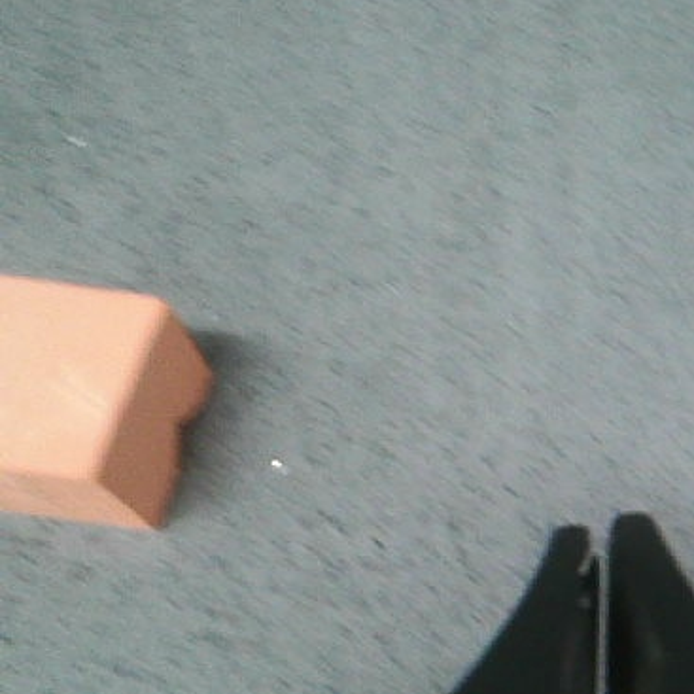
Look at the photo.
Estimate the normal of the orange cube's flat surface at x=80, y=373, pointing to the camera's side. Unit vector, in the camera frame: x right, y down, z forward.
(-0.11, -0.45, -0.89)
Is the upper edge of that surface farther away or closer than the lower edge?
farther away
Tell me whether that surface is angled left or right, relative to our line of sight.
left
